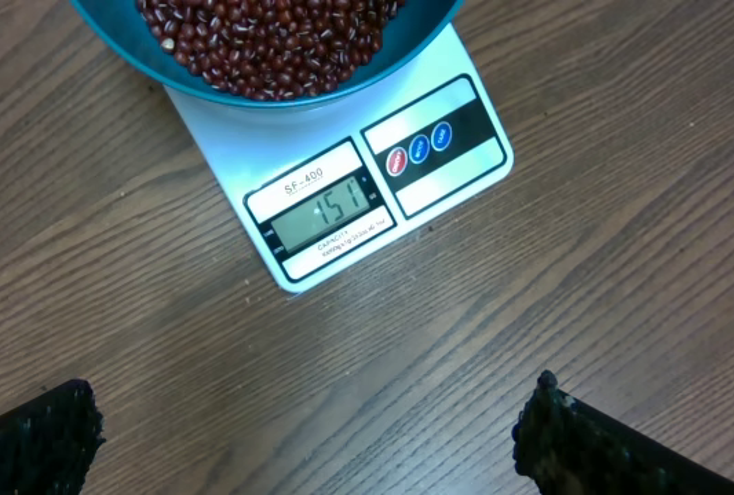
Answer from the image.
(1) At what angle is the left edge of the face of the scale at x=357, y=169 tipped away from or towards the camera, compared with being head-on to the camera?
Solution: Towards the camera by 10°.
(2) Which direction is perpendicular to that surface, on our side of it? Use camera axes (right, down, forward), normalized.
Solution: (0.20, 0.11, -0.98)
